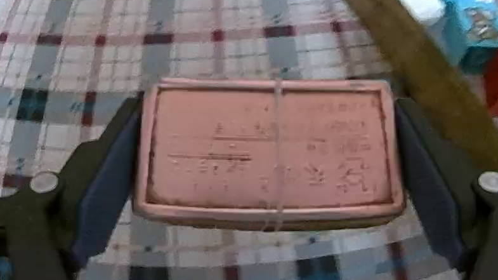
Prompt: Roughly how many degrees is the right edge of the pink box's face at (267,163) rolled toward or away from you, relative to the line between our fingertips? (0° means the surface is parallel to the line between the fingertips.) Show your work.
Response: Normal (right, down, forward): (0.00, -0.26, -0.97)
Line between the fingertips: (1.00, 0.01, -0.03)
Result: Away from me by 2 degrees.

